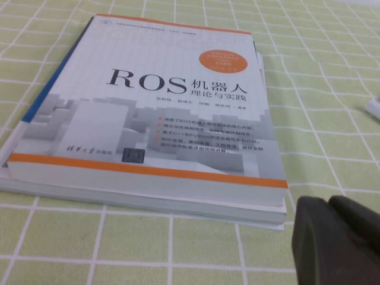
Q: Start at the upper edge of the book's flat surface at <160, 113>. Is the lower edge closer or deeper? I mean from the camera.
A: closer
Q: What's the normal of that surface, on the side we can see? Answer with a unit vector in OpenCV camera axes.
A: [0.05, -0.76, -0.65]
